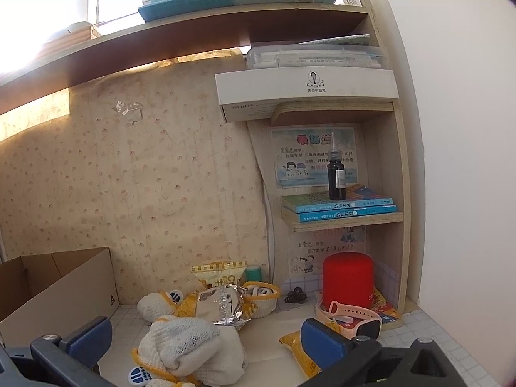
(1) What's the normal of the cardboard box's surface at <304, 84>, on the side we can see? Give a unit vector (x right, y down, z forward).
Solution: x=0.06, y=0.08, z=-1.00
